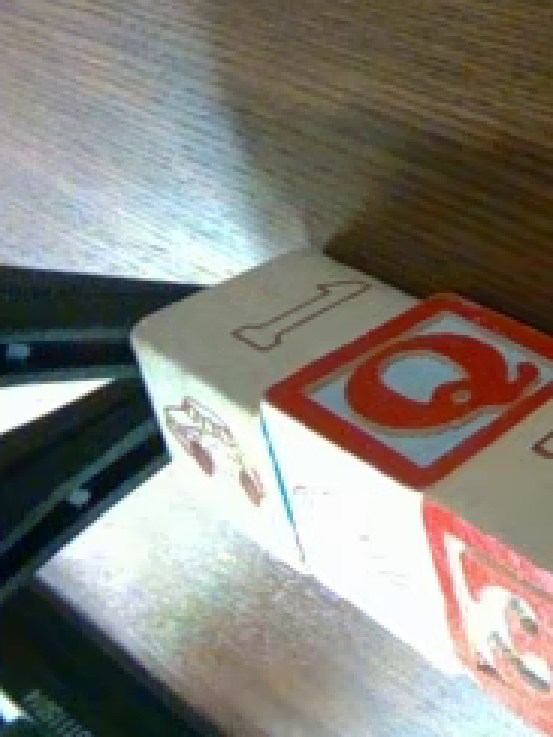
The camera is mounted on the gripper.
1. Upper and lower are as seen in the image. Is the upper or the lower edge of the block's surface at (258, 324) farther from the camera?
upper
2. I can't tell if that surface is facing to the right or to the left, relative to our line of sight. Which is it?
left
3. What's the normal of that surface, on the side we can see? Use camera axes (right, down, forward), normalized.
(-0.26, -0.81, -0.52)
